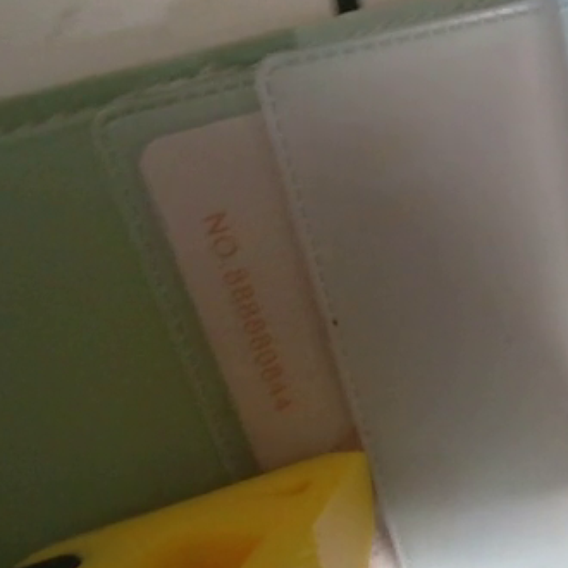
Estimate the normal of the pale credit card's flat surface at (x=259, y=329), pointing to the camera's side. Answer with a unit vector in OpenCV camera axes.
x=0.19, y=0.21, z=-0.96
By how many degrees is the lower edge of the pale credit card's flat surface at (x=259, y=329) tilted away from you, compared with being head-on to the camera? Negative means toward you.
16
